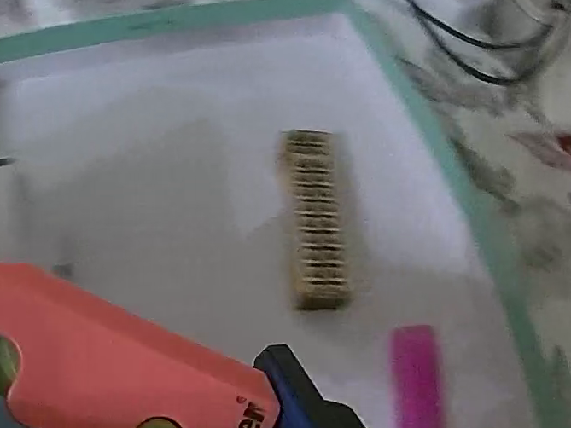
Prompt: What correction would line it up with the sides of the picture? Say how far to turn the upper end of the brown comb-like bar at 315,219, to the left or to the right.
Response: Turn it 5° right.

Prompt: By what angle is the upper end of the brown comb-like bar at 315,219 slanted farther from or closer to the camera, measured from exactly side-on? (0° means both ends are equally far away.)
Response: 32° farther.

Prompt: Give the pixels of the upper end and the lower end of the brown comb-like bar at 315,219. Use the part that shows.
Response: 305,128 and 320,311

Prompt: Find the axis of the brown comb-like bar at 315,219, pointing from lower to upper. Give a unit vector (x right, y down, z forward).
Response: [-0.04, -0.85, 0.52]

